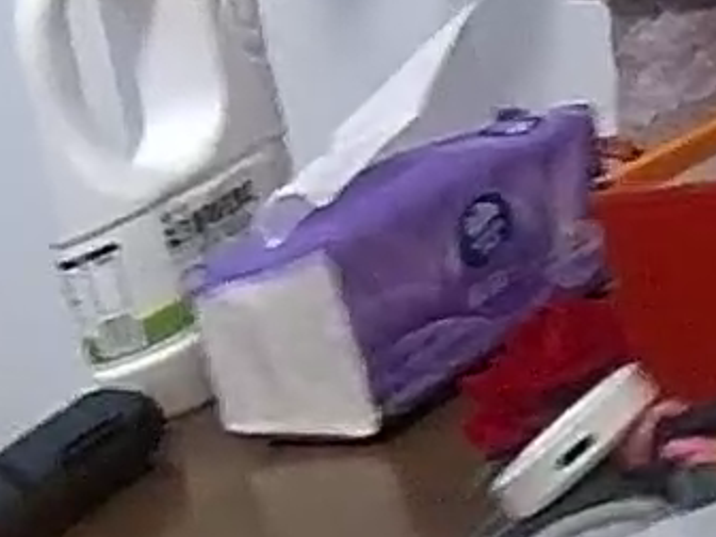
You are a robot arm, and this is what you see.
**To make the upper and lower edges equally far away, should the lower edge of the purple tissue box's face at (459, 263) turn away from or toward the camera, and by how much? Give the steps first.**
Normal (right, down, forward): (0.57, -0.08, -0.81)
Result: Turn it 6° away from the camera

